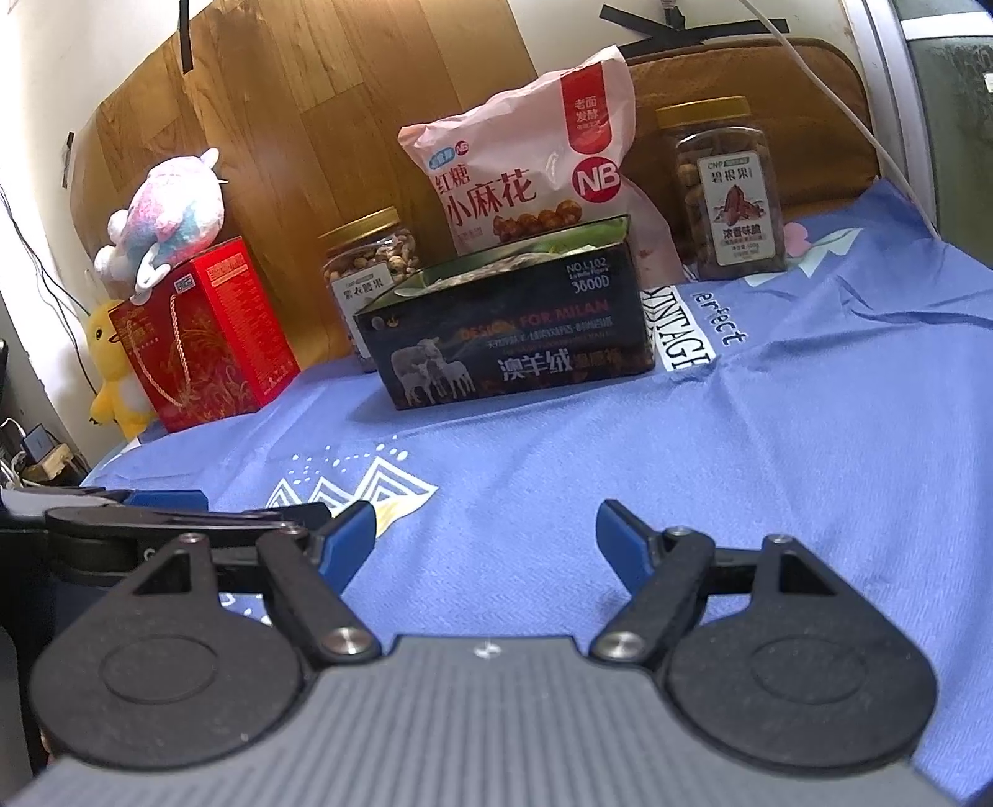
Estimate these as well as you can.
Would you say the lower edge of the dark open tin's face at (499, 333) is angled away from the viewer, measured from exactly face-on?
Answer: Yep.
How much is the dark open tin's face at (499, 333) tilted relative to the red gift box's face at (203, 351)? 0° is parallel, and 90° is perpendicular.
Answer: 11°.
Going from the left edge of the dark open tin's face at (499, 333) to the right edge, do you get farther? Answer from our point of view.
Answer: Nope.
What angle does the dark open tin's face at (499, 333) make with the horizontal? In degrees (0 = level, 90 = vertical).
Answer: 84°.
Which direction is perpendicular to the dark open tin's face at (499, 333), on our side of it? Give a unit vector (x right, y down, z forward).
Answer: (-0.29, 0.50, -0.82)
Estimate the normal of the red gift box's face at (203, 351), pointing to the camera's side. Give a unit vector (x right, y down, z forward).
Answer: (-0.11, 0.49, -0.86)
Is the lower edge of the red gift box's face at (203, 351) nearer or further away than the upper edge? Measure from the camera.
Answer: Further away.
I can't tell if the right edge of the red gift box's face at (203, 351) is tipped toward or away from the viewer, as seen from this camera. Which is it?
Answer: Toward.
